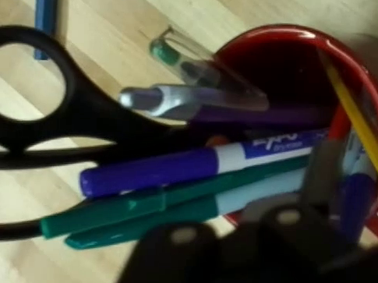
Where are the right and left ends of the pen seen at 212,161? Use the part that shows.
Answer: 327,138 and 80,187
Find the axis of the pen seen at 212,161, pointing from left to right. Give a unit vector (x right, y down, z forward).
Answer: x=0.95, y=-0.16, z=0.25
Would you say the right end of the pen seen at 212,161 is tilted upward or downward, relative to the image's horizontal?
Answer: up
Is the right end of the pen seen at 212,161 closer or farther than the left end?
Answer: farther
